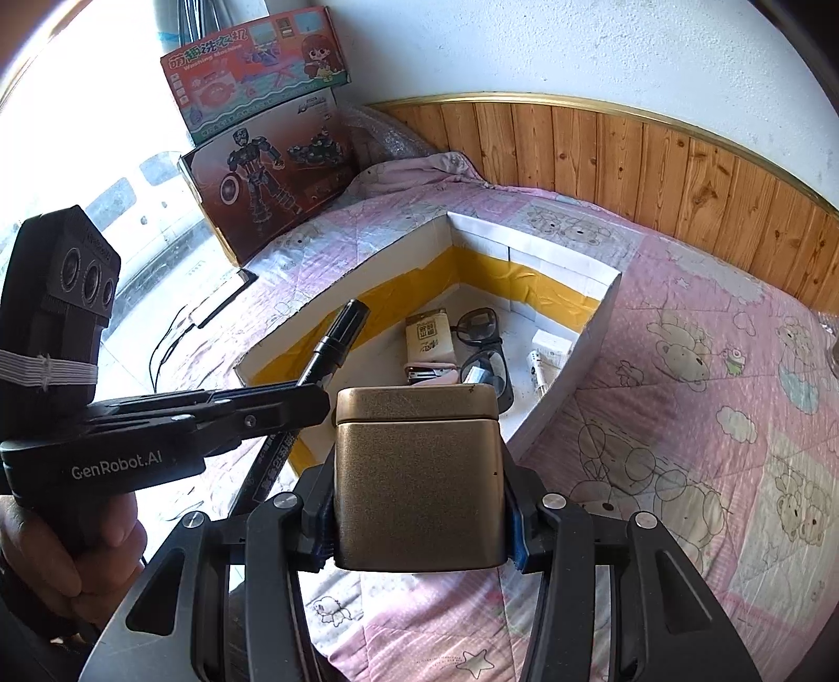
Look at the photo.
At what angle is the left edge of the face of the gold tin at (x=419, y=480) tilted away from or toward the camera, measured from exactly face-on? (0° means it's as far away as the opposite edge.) 1 deg away
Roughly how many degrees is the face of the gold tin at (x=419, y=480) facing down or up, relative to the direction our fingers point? 41 deg up
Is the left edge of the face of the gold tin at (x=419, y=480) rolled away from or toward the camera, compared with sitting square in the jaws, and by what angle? 2 deg away
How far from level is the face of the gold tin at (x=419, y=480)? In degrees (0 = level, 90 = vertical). 17 deg
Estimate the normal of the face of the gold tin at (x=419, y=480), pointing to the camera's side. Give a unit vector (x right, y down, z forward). x=-0.02, y=-0.48, z=-0.88
